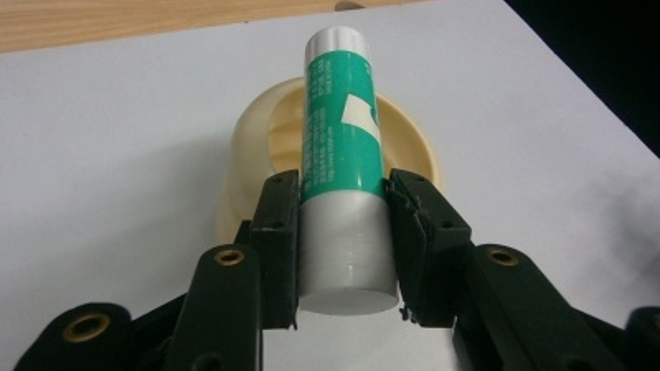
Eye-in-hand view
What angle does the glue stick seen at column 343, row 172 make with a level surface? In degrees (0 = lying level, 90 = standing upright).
2°

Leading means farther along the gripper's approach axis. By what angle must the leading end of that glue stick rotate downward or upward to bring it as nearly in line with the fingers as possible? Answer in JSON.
{"turn": "down", "degrees": 41}

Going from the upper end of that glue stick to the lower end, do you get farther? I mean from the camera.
no

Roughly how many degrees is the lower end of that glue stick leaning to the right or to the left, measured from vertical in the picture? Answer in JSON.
{"direction": "none", "degrees": 0}

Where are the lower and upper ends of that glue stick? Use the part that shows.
column 343, row 314 and column 342, row 26

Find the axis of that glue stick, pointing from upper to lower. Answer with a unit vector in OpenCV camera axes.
[-0.02, 0.85, -0.53]

